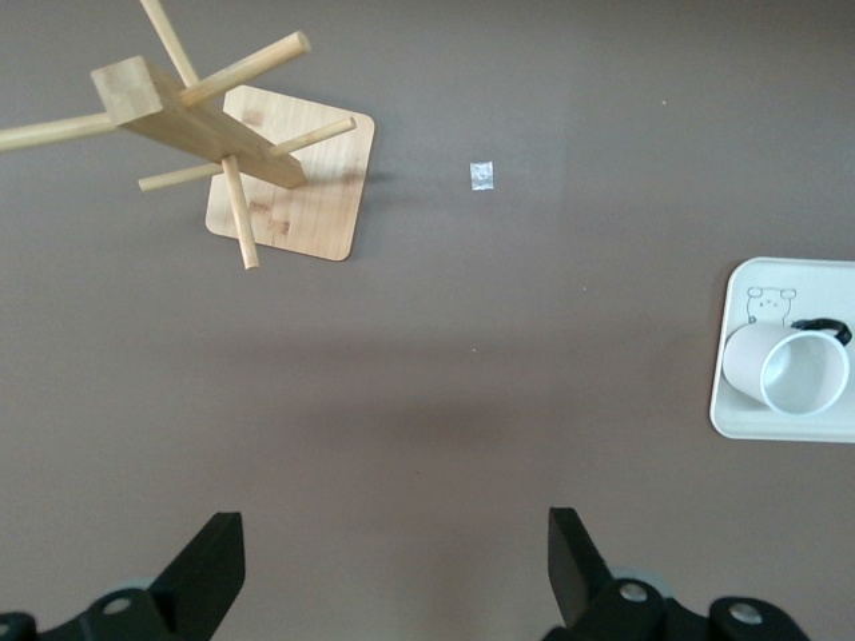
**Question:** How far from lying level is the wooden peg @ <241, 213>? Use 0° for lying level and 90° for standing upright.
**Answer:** 20°

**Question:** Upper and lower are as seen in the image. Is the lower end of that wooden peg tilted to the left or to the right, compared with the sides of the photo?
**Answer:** to the right

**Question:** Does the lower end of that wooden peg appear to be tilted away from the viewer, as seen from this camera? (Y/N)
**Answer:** N

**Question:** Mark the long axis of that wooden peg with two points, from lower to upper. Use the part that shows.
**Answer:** <252, 268> and <228, 156>

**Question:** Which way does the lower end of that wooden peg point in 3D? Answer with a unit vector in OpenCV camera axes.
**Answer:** [0.26, 0.94, -0.20]

